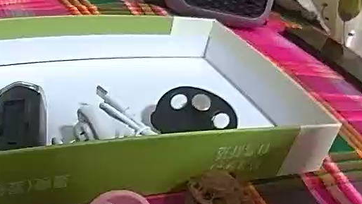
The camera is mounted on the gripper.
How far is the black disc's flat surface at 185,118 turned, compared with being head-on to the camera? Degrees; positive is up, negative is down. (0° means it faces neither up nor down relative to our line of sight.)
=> 38
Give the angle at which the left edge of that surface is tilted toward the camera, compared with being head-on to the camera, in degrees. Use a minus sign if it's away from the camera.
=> 2
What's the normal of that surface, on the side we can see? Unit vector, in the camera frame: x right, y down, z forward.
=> x=0.02, y=-0.65, z=-0.76
